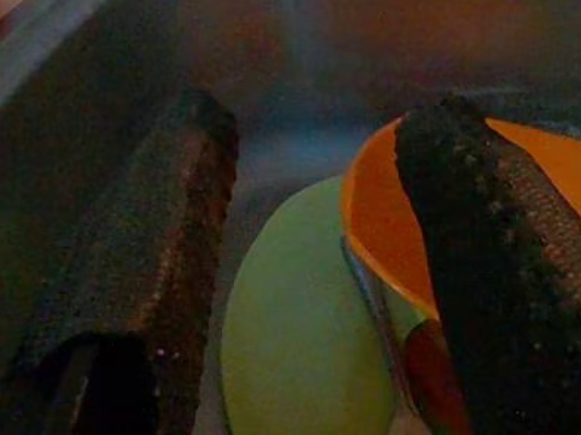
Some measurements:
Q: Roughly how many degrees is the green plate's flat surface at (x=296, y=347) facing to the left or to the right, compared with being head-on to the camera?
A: 1° left.
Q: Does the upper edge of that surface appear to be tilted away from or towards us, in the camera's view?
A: Away.
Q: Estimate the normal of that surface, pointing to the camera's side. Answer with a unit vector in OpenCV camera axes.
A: [-0.03, -0.74, -0.67]
